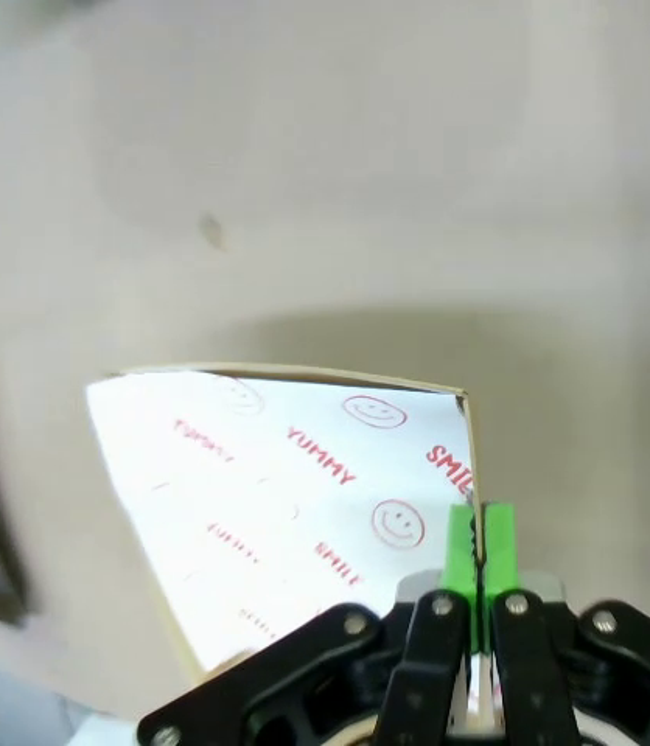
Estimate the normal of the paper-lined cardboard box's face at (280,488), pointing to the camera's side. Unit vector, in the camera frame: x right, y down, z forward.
(-0.32, 0.35, -0.88)
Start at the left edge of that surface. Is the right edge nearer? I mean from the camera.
yes
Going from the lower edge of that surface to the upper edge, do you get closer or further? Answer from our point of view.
closer
